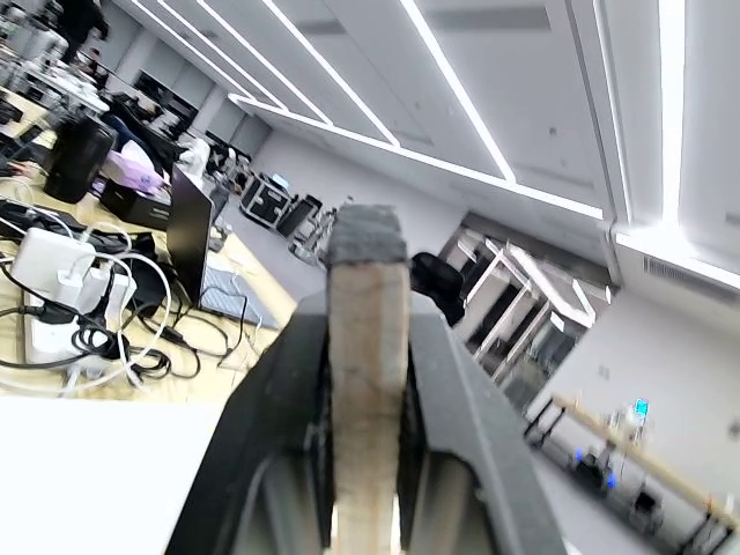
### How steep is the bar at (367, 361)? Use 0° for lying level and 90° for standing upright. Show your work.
Ends: lower (367, 554); upper (366, 205)
Axis, upper to lower (right, down, forward): (0.00, 0.96, 0.29)
Up: (0.53, -0.84, -0.10)
Result: 57 degrees.

